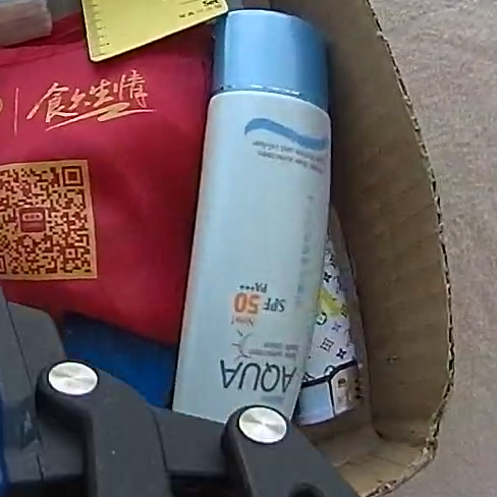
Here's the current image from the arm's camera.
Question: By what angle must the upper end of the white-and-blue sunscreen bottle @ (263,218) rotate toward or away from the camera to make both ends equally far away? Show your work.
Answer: Ends: upper (264,9); lower (234,423)
Axis, lower to upper (right, down, forward): x=0.07, y=-0.99, z=0.12
Result: turn it toward the camera by 11°

